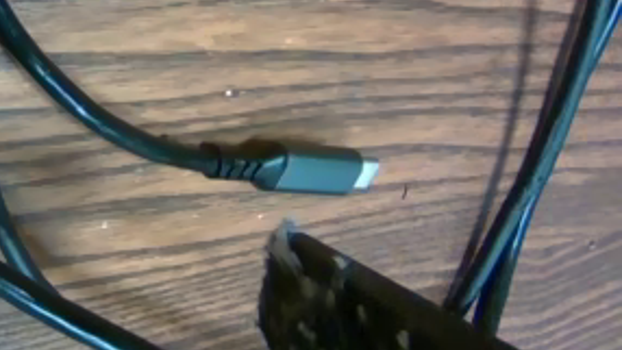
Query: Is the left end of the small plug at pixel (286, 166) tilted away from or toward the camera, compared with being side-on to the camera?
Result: Toward.
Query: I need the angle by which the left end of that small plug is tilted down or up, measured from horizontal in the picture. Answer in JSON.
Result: {"direction": "up", "degrees": 5}
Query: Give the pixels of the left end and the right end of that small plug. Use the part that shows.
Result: (202, 158) and (377, 174)
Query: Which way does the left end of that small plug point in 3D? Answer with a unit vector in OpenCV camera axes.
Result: [-0.75, -0.04, -0.66]
